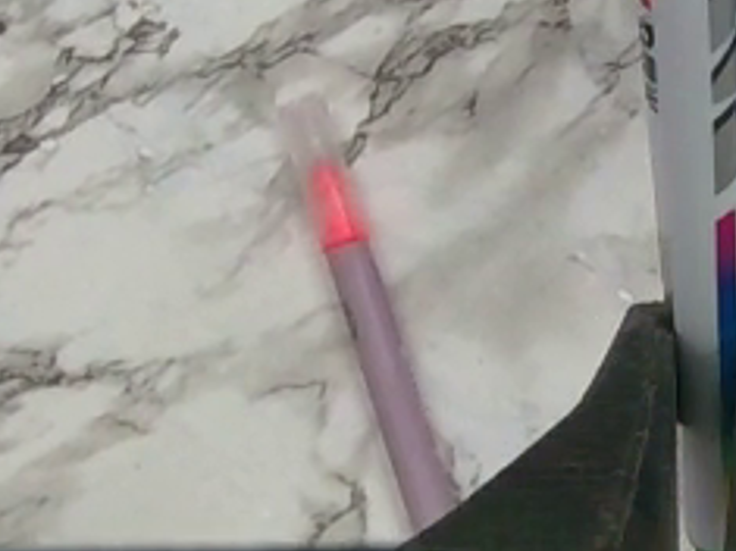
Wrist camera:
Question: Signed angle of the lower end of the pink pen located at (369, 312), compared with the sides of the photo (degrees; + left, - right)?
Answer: -18

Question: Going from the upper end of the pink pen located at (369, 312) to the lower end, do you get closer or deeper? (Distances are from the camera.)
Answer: Closer.

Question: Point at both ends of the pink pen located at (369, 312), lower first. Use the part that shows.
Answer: (439, 523) and (300, 99)

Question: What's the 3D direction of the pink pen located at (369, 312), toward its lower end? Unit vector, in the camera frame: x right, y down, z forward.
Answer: (0.30, 0.92, -0.26)

